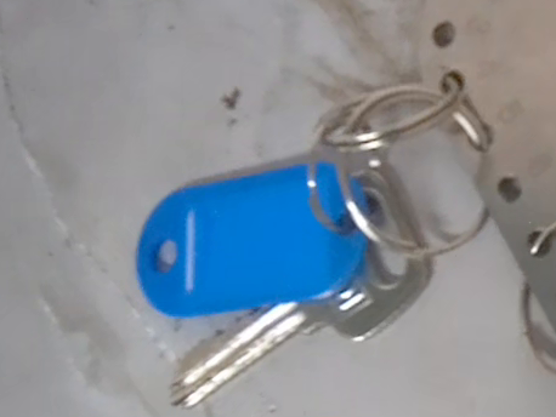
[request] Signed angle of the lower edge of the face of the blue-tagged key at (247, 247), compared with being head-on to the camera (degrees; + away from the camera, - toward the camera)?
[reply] -13
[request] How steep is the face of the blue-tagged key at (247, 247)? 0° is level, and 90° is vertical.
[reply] 6 deg
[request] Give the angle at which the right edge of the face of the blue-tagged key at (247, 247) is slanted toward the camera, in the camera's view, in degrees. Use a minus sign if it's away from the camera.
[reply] 44
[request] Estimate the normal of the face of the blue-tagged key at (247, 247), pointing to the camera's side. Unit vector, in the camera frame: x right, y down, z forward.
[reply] x=-0.65, y=-0.20, z=-0.73
